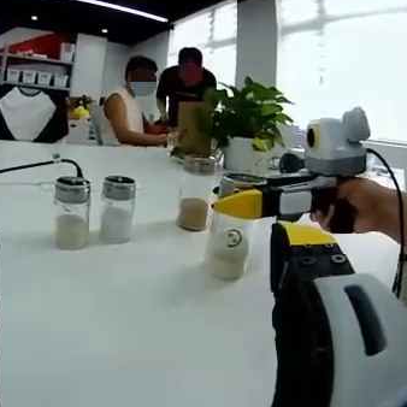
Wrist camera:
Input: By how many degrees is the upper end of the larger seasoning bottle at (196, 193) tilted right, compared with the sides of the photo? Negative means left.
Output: 9
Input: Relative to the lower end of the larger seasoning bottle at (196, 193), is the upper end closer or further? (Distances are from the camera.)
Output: Closer.
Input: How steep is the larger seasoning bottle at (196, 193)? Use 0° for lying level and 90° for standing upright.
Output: 88 degrees.
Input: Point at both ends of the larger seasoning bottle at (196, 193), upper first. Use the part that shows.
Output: (201, 156) and (190, 230)
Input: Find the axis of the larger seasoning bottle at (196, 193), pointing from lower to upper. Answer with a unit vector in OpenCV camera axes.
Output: x=0.14, y=-0.93, z=-0.35
